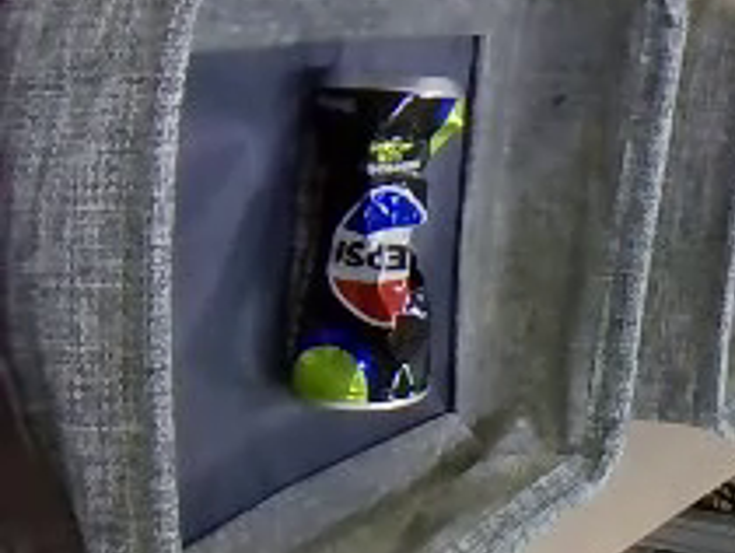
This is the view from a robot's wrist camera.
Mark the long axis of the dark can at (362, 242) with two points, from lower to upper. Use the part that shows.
(357, 408) and (377, 77)
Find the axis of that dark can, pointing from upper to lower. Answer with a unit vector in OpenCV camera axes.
(-0.01, 1.00, 0.04)
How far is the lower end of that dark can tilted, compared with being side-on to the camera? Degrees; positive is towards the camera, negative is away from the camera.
-1
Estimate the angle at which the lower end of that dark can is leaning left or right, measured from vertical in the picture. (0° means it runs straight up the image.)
left by 3 degrees
